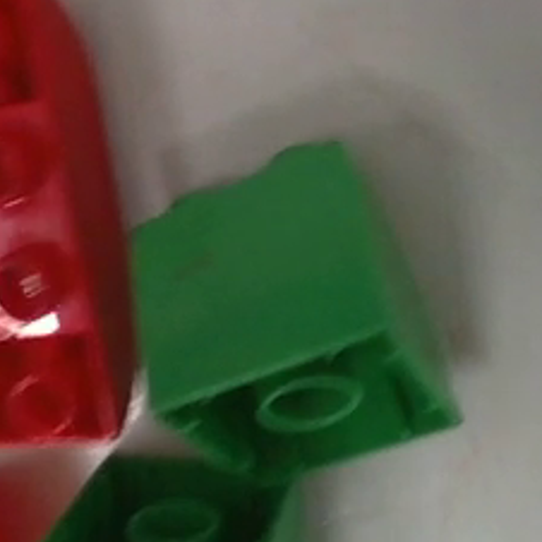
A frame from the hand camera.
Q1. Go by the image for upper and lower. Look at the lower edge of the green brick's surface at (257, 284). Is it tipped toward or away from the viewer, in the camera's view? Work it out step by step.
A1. Normal (right, down, forward): x=-0.42, y=-0.48, z=-0.77
Result: Toward

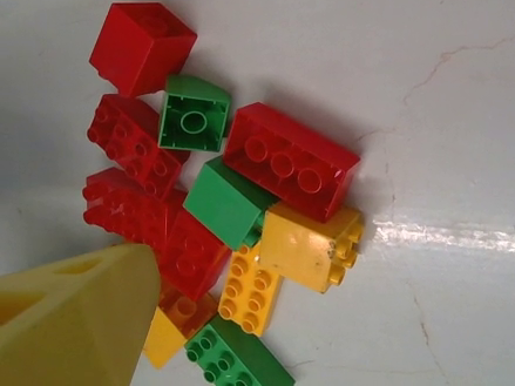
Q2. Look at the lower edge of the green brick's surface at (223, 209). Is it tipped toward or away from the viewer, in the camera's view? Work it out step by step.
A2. Normal (right, down, forward): x=-0.54, y=0.36, z=-0.76
Result: Away

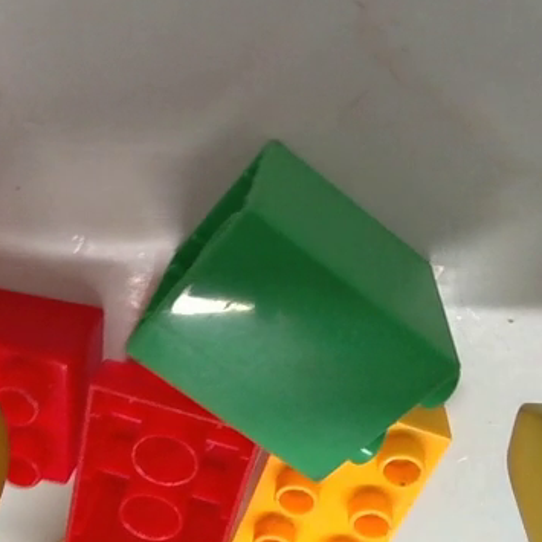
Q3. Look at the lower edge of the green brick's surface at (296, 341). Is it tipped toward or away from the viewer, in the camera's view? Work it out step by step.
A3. Normal (right, down, forward): x=-0.09, y=0.47, z=-0.88
Result: Away

